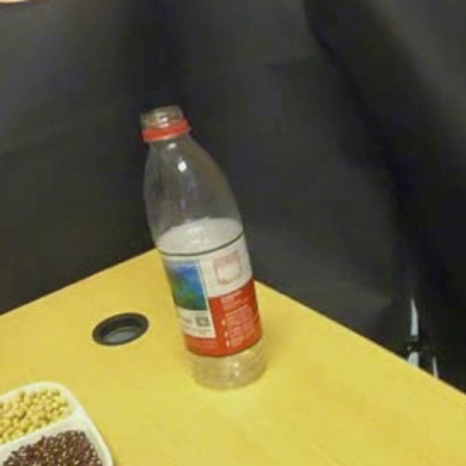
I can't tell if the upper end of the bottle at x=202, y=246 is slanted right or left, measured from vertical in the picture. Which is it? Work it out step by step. Ends: upper x=163, y=107; lower x=231, y=387
Result: Left.
